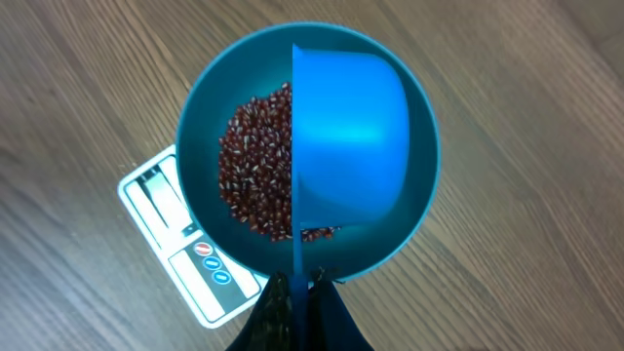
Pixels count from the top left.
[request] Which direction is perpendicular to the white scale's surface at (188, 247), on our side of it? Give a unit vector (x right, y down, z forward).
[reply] (-0.01, -0.03, -1.00)
